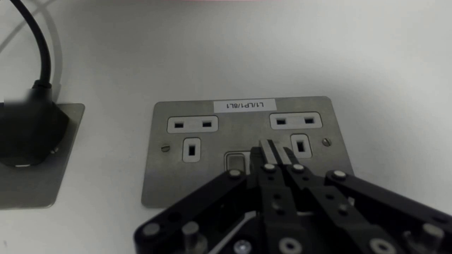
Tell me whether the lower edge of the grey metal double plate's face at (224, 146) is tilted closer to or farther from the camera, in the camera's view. closer
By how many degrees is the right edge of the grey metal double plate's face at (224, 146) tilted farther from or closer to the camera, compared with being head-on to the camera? closer by 1°
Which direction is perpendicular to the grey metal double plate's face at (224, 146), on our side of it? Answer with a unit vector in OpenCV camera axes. [-0.01, -0.51, -0.86]
